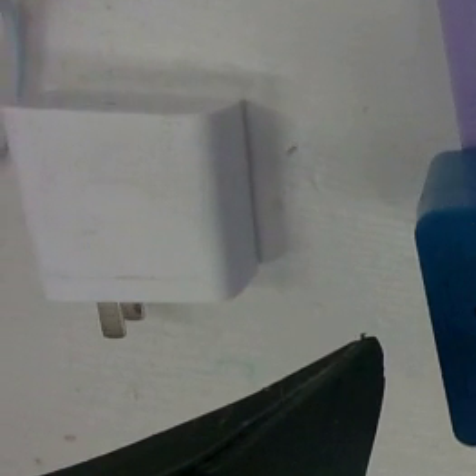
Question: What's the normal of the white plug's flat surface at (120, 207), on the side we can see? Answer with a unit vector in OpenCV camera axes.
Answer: x=-0.29, y=0.32, z=-0.90

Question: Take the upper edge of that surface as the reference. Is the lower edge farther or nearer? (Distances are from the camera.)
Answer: Farther

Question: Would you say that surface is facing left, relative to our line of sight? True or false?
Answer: True

